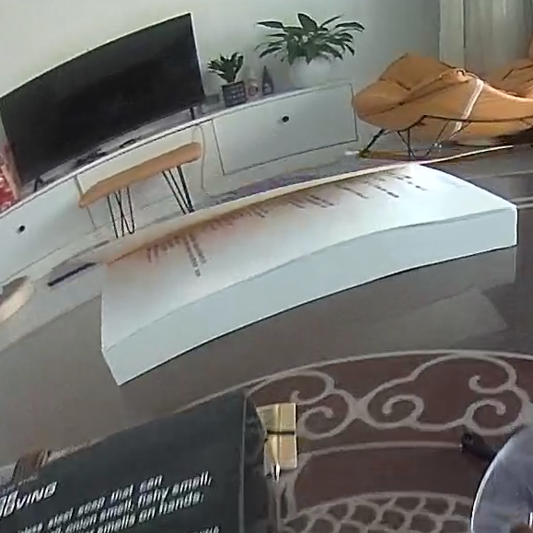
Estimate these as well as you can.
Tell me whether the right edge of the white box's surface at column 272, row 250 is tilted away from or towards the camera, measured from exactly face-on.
towards
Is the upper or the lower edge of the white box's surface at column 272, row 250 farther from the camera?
upper
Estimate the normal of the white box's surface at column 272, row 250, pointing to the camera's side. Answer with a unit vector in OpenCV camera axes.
[-0.25, -0.87, -0.42]
